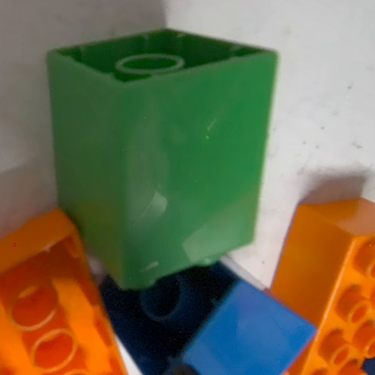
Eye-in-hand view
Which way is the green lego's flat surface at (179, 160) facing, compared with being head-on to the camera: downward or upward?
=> down
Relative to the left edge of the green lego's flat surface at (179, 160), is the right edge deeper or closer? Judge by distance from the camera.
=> deeper
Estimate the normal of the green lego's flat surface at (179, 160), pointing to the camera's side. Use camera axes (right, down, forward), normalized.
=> x=0.59, y=0.43, z=-0.68
